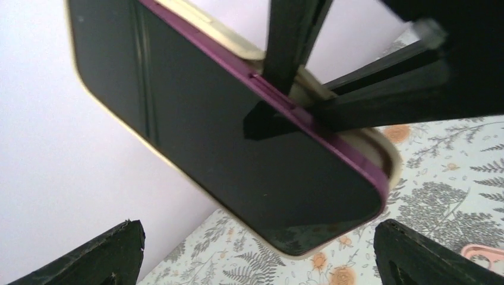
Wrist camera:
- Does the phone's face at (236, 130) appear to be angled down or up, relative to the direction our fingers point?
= down
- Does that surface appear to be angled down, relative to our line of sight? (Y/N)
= Y
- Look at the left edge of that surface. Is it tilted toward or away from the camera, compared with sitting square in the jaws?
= away from the camera
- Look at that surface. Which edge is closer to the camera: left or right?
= the right edge
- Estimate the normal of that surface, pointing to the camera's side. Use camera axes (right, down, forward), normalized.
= x=-0.49, y=0.50, z=-0.72
